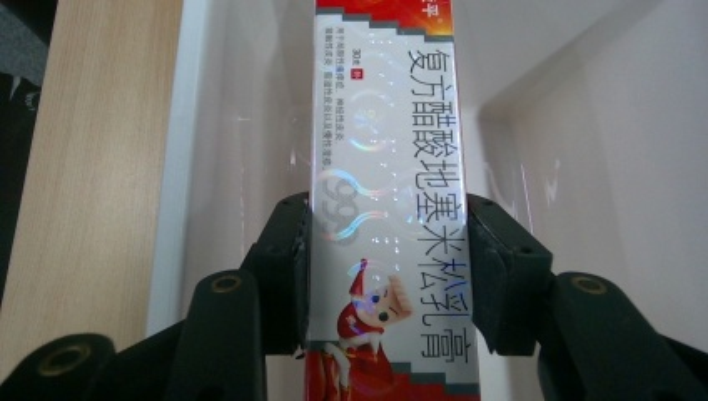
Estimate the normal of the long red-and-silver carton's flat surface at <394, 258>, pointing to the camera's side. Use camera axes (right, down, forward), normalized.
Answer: (-0.02, -0.26, -0.97)
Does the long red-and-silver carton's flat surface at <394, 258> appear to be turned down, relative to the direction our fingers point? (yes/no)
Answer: no
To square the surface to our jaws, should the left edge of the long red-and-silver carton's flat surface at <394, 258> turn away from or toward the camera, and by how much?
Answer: turn it 1 deg toward the camera
